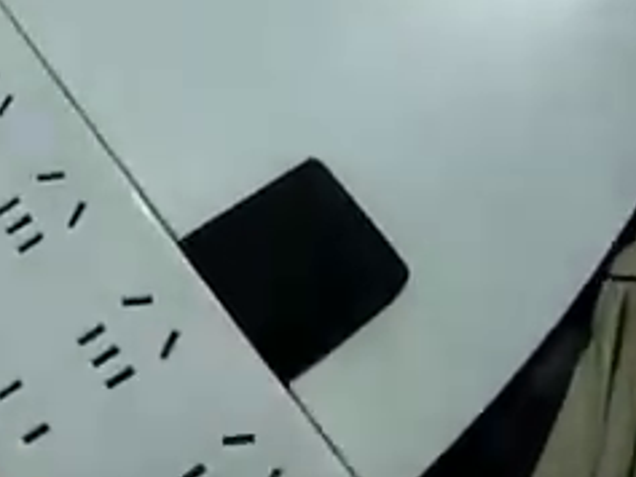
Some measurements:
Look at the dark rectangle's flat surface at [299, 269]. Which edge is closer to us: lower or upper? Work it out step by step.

Normal (right, down, forward): [0.31, -0.36, -0.88]
Result: Lower

